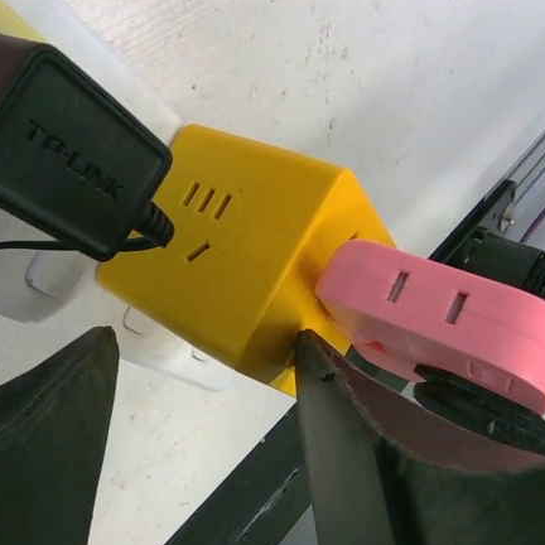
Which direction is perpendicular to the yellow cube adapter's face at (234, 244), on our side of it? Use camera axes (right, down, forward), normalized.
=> x=-0.38, y=-0.34, z=-0.86
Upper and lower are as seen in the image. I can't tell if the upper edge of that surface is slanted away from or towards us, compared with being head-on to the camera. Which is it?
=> Away from us
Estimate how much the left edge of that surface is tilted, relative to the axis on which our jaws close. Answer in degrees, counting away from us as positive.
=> 27
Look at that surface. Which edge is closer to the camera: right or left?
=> The right edge
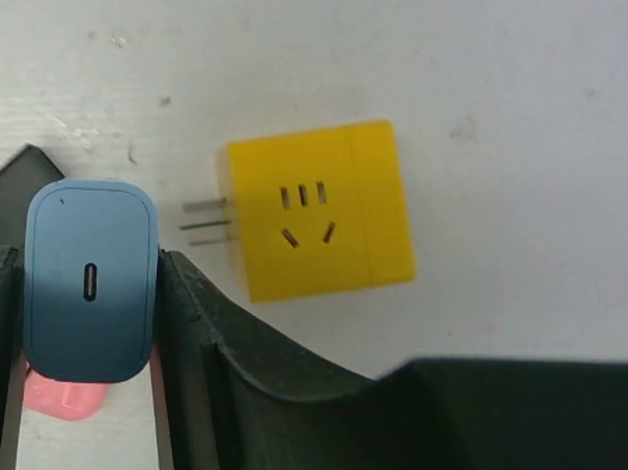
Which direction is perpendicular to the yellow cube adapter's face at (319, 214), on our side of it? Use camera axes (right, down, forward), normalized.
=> x=0.24, y=0.08, z=-0.97
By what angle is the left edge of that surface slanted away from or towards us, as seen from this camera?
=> Towards us by 14 degrees
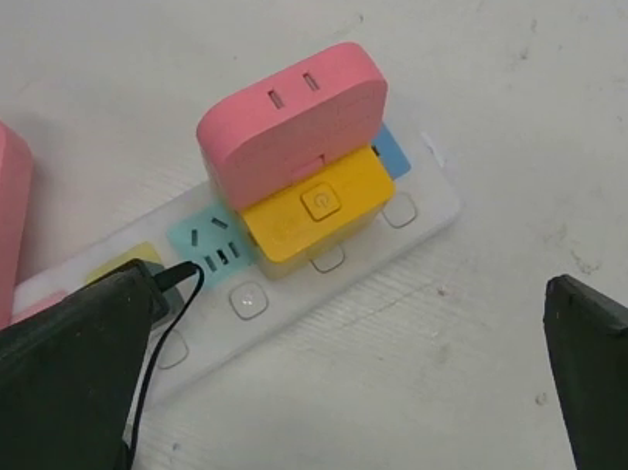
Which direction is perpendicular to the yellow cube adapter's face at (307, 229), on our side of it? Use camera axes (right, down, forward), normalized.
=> x=0.14, y=-0.02, z=-0.99
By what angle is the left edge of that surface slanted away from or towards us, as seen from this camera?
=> Towards us by 7 degrees
